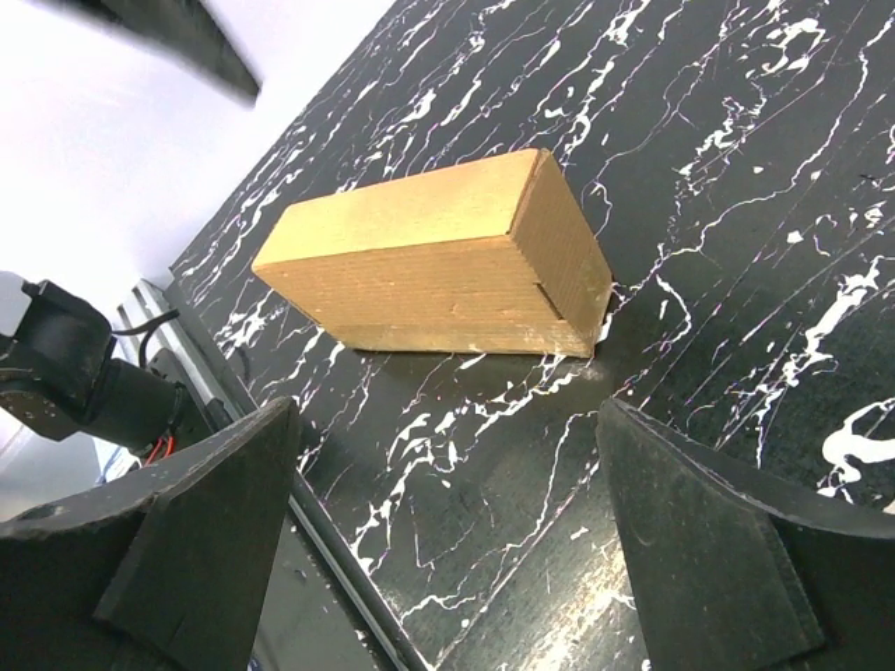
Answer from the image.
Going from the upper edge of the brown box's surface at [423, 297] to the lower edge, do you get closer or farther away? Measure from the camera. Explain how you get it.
Normal (right, down, forward): (-0.34, 0.84, -0.43)
Result: Farther away.
